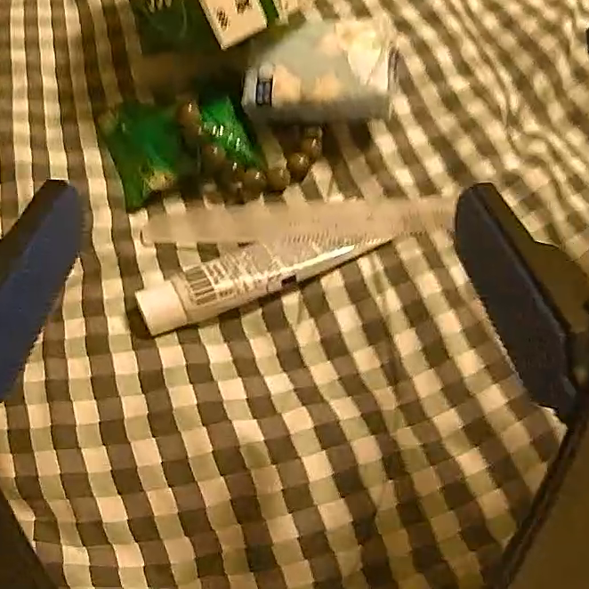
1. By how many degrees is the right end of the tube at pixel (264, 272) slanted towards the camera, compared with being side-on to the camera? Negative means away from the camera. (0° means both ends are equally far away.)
-17
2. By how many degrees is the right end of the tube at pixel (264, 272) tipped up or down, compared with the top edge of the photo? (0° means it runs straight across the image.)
Up by 18°
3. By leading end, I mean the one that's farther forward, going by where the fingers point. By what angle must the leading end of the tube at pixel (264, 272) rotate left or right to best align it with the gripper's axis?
Turn it left by 66°
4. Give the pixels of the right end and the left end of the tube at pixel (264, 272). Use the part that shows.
(388, 226) and (138, 309)
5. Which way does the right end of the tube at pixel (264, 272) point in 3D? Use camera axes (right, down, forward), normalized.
[0.89, -0.34, 0.32]
